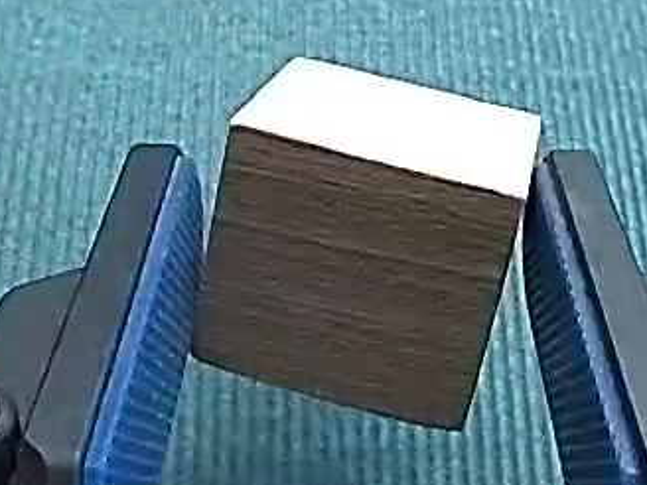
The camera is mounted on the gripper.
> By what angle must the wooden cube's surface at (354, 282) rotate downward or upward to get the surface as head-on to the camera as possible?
turn it 26° up
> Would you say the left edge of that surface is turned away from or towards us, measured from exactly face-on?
away
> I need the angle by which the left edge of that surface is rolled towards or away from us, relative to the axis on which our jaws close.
12° away
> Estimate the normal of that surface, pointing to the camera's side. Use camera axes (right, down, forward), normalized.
x=-0.21, y=0.40, z=-0.89
